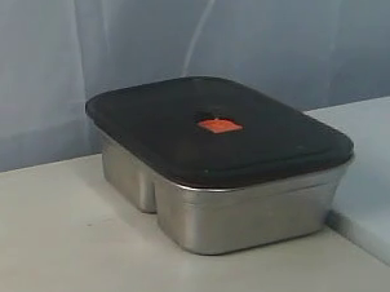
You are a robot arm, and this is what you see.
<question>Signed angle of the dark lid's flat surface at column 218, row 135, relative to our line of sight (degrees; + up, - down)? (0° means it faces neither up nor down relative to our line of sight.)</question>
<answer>68</answer>
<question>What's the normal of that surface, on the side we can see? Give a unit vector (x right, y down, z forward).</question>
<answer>(0.04, -0.92, -0.38)</answer>
